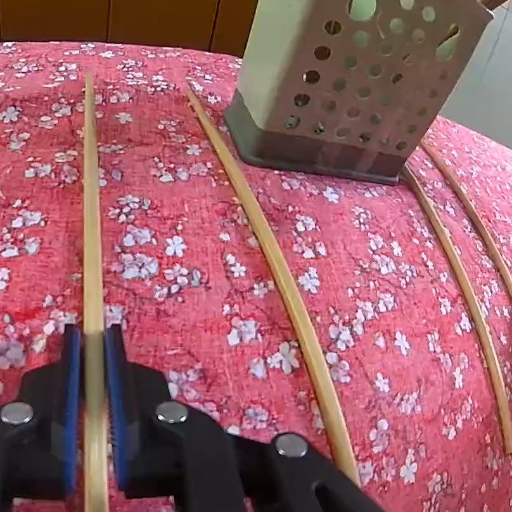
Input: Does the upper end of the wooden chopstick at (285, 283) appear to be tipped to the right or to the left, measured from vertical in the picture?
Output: left
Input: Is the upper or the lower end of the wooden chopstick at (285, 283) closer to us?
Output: lower
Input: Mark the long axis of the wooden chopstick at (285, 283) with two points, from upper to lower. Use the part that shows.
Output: (186, 89) and (350, 487)
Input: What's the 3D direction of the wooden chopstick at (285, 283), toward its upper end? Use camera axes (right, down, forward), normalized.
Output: (-0.35, -0.80, 0.50)
